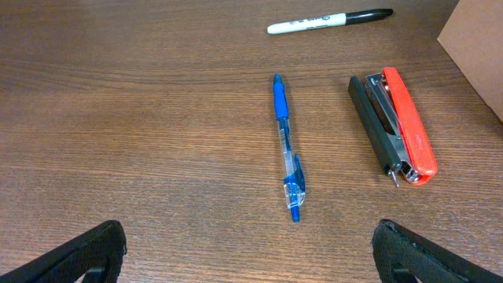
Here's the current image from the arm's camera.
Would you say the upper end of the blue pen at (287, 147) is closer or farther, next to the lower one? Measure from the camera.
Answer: Farther.
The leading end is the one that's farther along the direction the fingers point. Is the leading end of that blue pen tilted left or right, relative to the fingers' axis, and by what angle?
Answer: 7° left.
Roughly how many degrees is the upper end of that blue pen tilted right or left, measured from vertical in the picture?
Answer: 10° left.
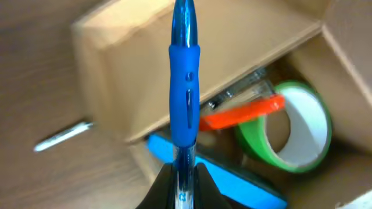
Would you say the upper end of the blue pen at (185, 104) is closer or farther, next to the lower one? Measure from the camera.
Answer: Closer.
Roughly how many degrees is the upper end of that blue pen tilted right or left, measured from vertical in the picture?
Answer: 0°.
